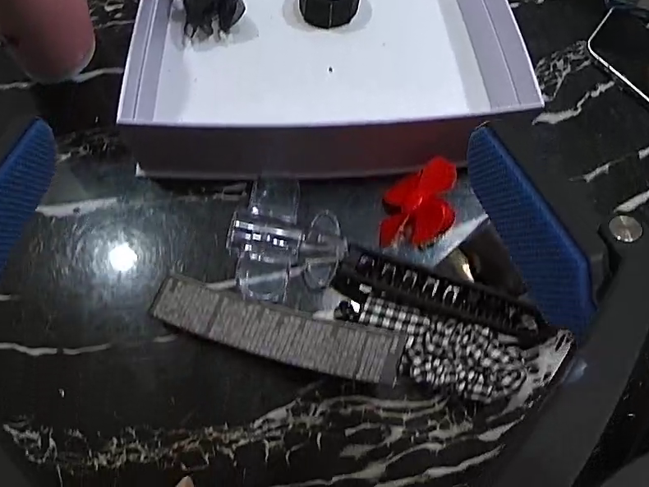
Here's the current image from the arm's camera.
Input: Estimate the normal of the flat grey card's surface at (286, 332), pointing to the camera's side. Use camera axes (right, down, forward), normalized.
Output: (-0.12, -0.29, -0.95)
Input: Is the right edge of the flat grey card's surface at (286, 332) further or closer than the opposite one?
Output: Closer
